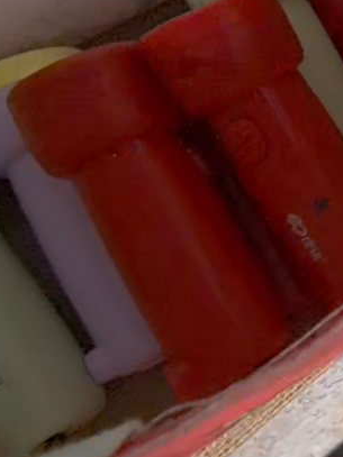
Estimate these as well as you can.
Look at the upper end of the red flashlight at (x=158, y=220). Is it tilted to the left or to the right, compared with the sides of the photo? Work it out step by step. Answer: Ends: upper (x=63, y=58); lower (x=247, y=373)
Result: left
